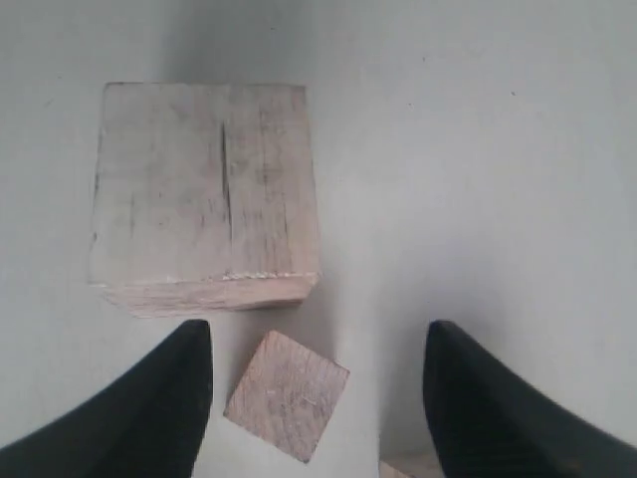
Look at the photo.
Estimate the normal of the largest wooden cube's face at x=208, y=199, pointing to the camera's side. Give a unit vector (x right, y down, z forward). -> x=0.13, y=-0.31, z=-0.94
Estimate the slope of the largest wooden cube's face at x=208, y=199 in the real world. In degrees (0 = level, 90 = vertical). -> 2 deg.
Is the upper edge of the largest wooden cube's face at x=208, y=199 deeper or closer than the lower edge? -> Deeper.
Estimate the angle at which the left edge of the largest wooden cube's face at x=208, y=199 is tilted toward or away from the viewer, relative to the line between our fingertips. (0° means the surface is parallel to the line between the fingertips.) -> 6 deg toward the viewer.
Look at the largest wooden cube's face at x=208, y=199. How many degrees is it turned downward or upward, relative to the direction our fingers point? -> 41 deg upward.
